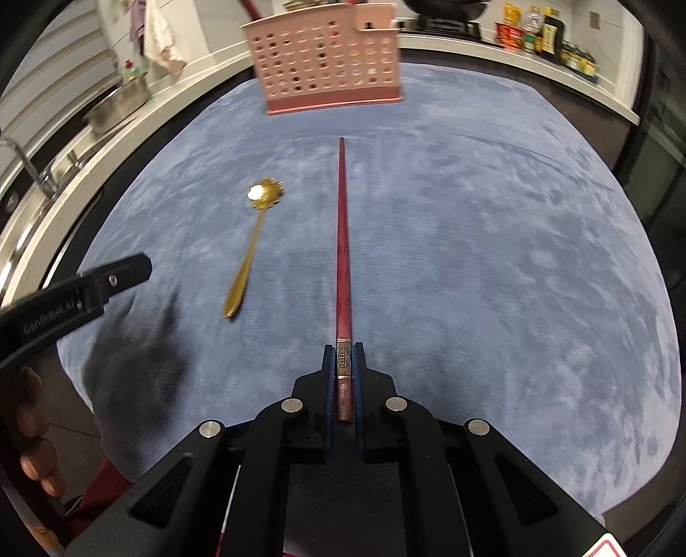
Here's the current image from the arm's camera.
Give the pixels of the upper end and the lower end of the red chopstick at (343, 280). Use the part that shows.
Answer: (342, 138) and (344, 423)
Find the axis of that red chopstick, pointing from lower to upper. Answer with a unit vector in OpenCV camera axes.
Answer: [-0.01, -0.82, 0.57]
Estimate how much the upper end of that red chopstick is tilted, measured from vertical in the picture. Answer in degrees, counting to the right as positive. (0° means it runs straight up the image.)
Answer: -1
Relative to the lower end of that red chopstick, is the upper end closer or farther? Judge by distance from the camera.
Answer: farther
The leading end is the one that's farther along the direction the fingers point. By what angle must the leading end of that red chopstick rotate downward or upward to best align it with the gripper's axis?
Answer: turn it downward by 43°
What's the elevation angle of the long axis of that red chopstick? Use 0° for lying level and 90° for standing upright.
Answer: 3°
